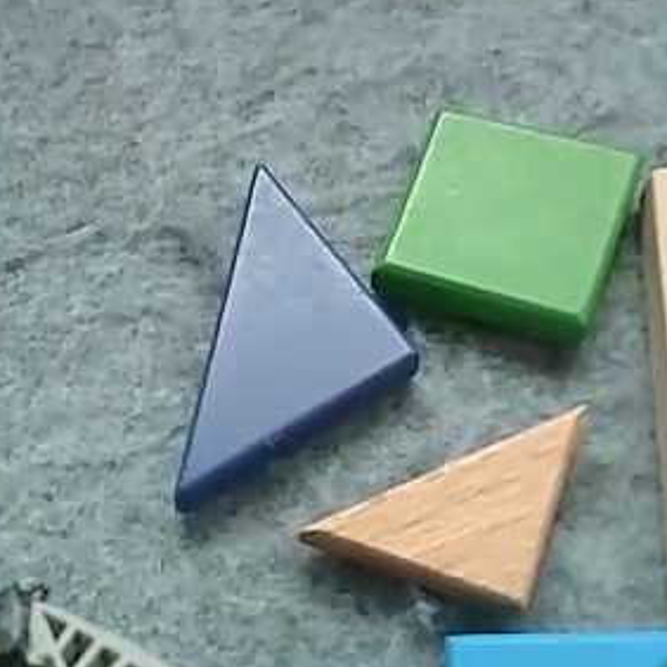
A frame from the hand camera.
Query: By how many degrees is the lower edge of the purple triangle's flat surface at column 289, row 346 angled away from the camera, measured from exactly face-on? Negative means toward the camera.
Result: -27
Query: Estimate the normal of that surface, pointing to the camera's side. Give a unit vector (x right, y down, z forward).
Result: x=0.03, y=-0.47, z=-0.88
